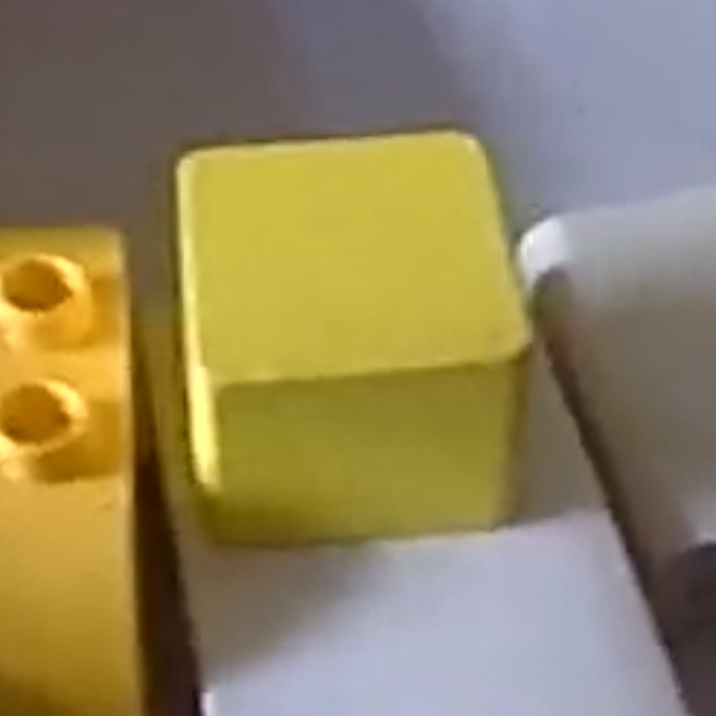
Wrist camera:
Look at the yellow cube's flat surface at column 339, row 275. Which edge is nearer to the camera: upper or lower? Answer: lower
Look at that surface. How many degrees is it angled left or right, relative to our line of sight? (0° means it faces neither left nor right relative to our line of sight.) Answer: 0°
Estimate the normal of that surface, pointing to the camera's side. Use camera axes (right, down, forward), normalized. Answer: [0.01, -0.61, -0.79]
